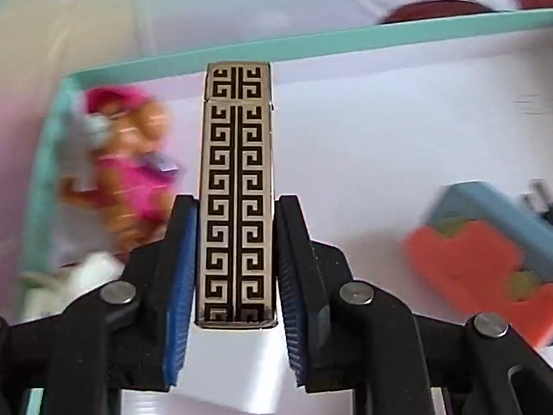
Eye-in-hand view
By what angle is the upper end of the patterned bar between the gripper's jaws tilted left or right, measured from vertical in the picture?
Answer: 1° left
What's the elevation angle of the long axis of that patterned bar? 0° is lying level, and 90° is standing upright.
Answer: 7°
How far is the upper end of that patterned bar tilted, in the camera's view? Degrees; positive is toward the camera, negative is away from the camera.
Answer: -21
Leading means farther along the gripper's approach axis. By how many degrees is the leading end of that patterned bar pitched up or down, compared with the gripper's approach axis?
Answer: 43° up
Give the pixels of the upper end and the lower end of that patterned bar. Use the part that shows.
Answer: (233, 62) and (237, 328)
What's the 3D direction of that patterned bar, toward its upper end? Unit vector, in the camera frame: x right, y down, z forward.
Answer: (-0.05, -0.95, 0.29)
